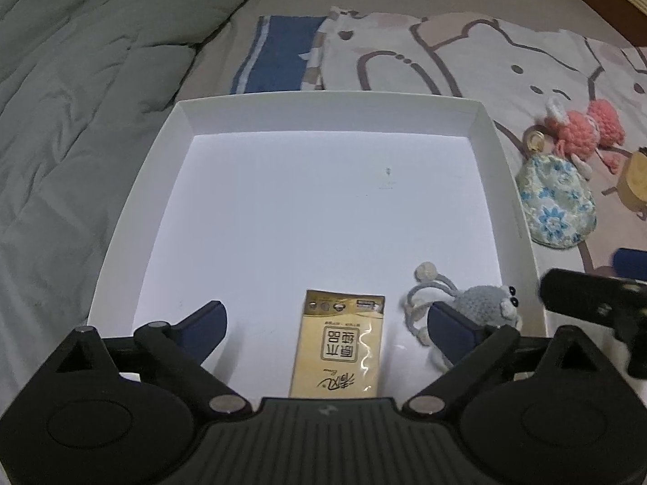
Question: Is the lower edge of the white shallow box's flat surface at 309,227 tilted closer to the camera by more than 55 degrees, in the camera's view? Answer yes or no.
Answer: no

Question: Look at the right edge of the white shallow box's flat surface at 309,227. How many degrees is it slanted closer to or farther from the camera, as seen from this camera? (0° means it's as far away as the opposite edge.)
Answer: 7 degrees closer to the camera

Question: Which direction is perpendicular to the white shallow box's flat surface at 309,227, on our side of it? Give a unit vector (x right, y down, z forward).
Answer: x=-0.08, y=-0.47, z=-0.88

